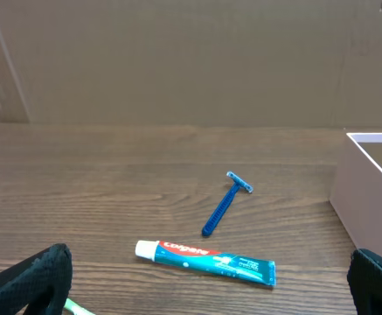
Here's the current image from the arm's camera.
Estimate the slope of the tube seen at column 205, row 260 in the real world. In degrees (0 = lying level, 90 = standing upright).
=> 4°
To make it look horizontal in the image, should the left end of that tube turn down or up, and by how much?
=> Turn it down by 11°
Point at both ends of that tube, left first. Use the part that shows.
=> column 135, row 247 and column 276, row 274
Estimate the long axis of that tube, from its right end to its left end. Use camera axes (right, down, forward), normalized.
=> [-0.97, -0.14, 0.21]
